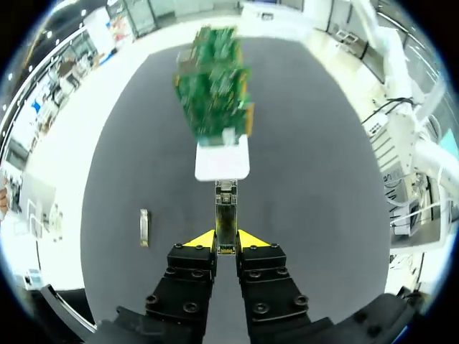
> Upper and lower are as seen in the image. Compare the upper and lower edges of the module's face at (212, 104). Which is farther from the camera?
the lower edge
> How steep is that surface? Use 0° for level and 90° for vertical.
88 degrees
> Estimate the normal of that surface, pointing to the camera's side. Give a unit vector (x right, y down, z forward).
x=0.06, y=0.92, z=-0.40
